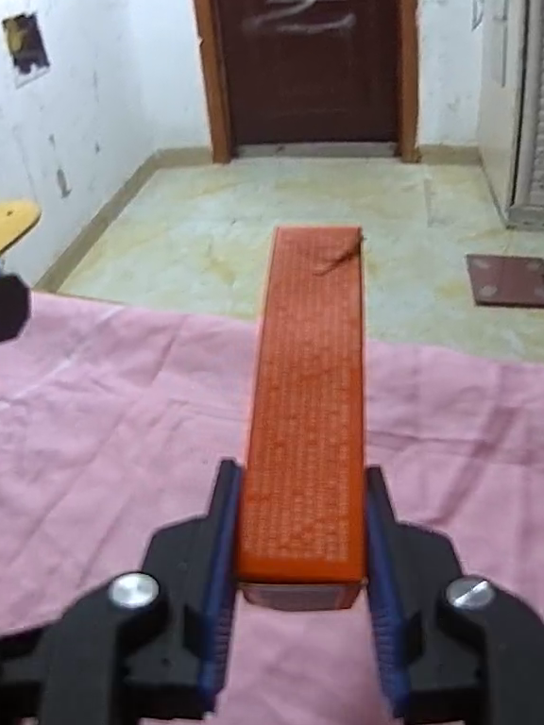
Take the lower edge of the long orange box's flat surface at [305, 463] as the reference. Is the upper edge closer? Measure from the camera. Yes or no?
No.
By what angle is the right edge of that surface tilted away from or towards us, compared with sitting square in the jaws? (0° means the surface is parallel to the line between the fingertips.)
Towards by 3 degrees.
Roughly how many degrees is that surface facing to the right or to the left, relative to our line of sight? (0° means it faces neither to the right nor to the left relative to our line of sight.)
Left by 2 degrees.
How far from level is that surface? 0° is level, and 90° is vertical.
10 degrees.
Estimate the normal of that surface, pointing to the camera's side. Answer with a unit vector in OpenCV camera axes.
(-0.08, -0.59, -0.80)
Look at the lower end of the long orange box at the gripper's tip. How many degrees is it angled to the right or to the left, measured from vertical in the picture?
Left by 4 degrees.
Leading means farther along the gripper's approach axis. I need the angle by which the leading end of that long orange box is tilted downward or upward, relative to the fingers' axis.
Up by 38 degrees.
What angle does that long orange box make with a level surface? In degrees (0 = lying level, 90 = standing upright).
11 degrees.
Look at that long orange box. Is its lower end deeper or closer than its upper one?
Closer.
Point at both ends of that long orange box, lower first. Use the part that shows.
[296, 609] and [320, 225]
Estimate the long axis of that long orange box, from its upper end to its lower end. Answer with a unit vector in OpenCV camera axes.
(-0.09, 0.81, -0.58)
